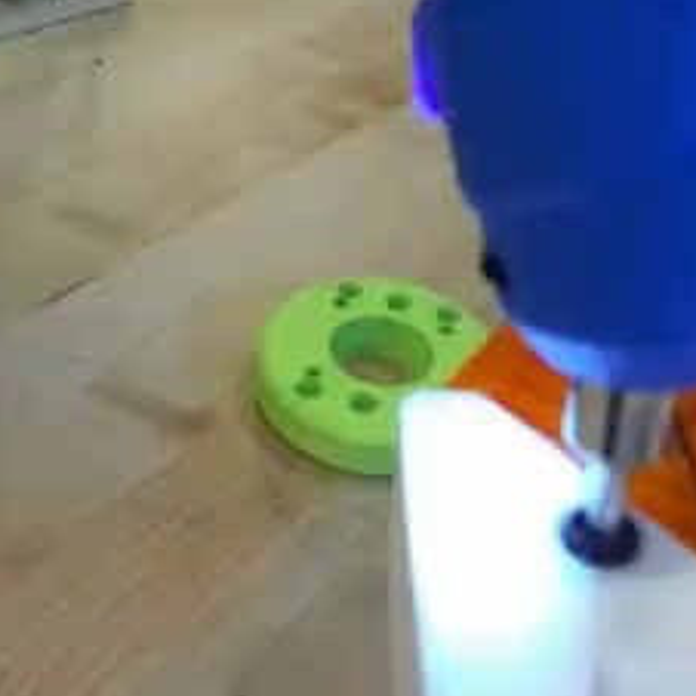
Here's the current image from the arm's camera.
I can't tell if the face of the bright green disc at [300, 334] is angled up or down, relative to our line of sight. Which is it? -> Up
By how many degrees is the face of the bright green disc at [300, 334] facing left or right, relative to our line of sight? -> Right by 6 degrees
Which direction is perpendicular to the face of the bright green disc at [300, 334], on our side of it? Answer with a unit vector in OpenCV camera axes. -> [0.10, -0.74, -0.67]
